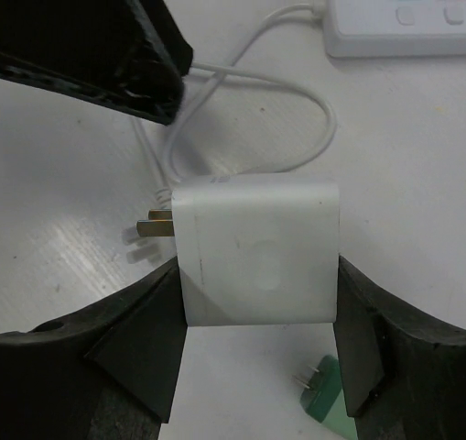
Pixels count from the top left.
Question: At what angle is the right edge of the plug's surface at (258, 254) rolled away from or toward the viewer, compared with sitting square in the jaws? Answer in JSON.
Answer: {"direction": "away", "degrees": 1}

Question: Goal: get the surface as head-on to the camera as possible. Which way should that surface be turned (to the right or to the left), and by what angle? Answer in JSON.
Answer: {"turn": "right", "degrees": 2}

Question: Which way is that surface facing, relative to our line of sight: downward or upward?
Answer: Down

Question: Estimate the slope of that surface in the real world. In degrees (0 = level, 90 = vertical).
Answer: 26°

